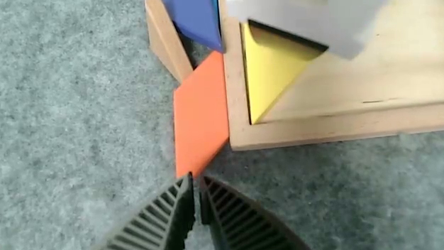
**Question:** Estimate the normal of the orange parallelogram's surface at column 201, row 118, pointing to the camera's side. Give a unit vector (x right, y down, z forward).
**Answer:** (-0.11, -0.20, -0.97)

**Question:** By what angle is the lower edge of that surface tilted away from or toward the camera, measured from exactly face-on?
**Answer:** 13° toward.

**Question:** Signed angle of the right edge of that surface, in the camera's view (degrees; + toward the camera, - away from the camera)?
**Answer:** 10

